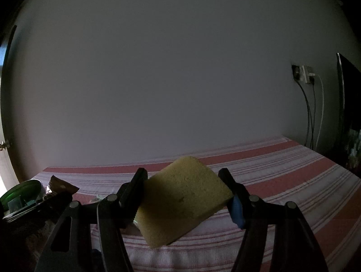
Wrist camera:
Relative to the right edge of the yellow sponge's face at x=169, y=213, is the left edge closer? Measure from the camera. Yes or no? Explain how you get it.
Normal (right, down, forward): x=-0.22, y=-0.47, z=-0.85
Result: No.
